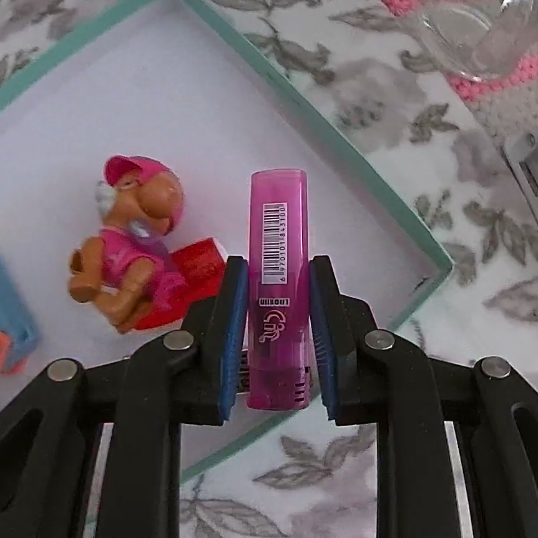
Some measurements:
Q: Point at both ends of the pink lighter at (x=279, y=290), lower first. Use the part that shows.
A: (x=279, y=409) and (x=279, y=169)
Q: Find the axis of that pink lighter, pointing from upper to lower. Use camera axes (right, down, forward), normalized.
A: x=0.00, y=1.00, z=-0.09
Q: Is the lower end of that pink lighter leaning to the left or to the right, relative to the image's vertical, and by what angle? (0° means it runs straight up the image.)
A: 0 degrees.
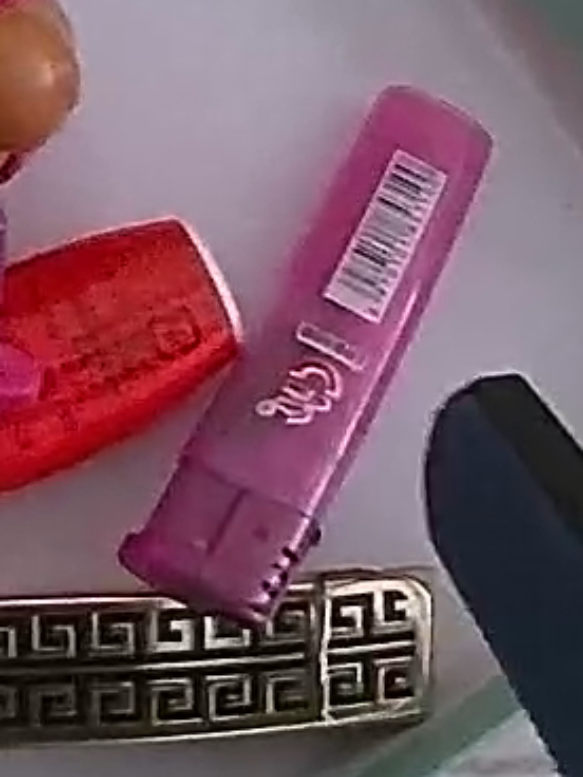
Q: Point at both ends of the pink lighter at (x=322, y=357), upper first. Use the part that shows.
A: (x=440, y=101) and (x=189, y=605)
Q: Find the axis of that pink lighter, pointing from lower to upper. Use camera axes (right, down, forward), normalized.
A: x=0.41, y=-0.81, z=0.42
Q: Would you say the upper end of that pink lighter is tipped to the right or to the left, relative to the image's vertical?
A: Right.
